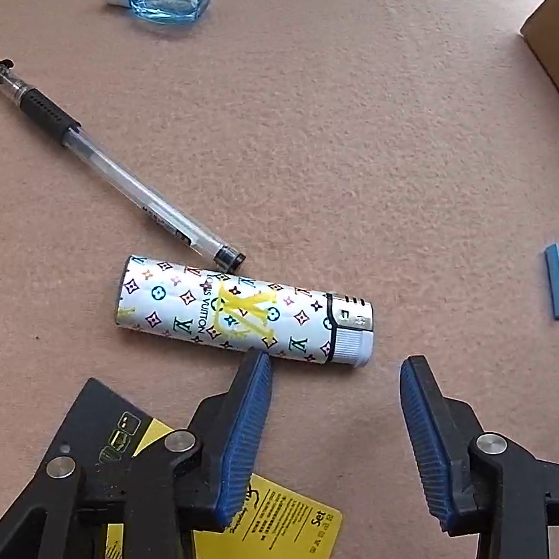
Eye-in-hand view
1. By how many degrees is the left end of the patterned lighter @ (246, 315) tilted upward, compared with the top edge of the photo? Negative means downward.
11
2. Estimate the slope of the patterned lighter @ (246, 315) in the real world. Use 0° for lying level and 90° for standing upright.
2 degrees
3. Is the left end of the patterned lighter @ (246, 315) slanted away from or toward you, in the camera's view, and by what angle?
Toward by 3 degrees
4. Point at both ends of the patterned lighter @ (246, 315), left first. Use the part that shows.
(119, 287) and (374, 337)
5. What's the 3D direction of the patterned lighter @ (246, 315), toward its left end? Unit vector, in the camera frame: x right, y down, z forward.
[-0.97, -0.20, -0.12]
